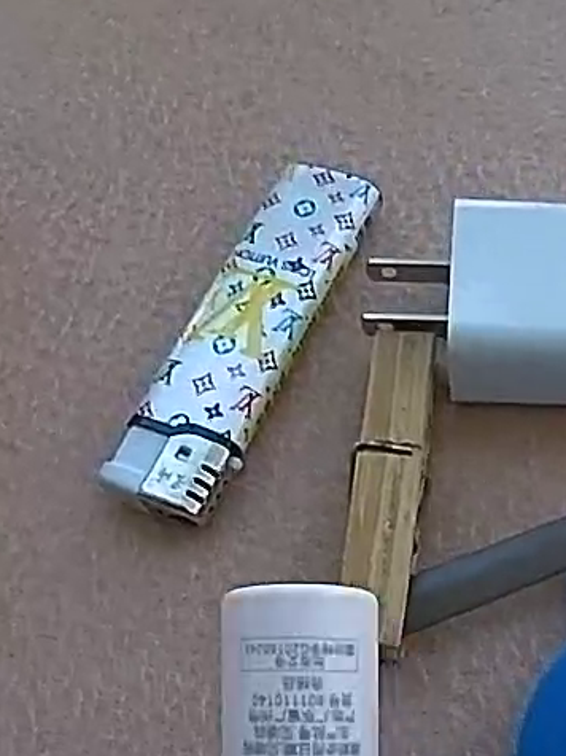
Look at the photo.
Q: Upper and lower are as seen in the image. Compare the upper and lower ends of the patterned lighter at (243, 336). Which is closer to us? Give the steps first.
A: Ends: lower (144, 509); upper (345, 165)
Axis, upper to lower (right, down, forward): (-0.45, 0.81, -0.37)
Result: Lower.
